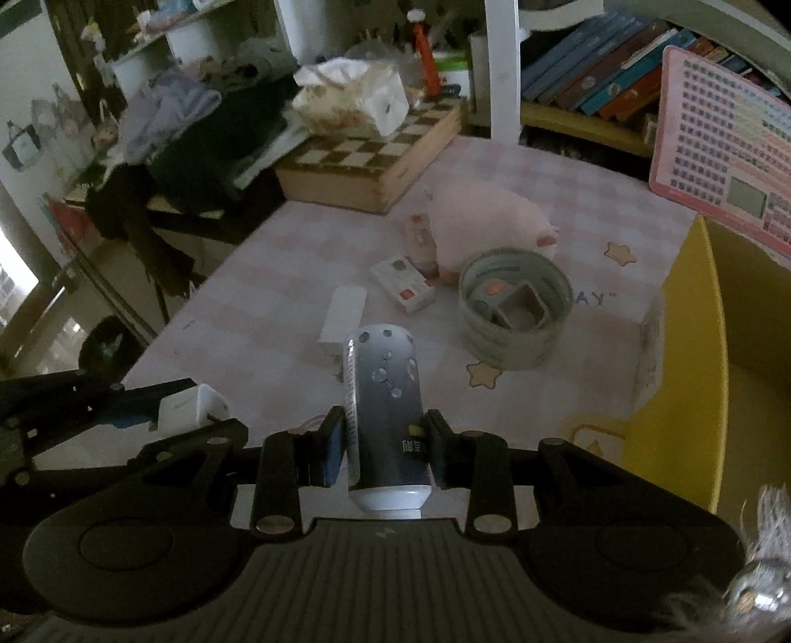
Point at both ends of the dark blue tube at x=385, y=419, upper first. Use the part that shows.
x=377, y=324 and x=394, y=512
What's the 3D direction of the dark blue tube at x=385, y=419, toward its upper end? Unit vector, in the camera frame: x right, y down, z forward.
(-0.10, -0.84, 0.54)
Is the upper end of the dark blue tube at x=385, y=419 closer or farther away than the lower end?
farther away
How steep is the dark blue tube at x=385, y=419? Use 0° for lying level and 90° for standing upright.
6°
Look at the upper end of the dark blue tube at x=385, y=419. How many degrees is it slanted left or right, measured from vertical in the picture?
5° left
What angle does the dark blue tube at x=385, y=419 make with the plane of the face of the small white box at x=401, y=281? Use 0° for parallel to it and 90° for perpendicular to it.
6°
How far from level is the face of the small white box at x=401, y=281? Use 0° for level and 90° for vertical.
0°
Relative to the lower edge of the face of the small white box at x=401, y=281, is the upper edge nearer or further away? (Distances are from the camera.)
further away
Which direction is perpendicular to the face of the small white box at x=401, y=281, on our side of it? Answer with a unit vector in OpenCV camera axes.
(-0.11, -0.61, -0.78)
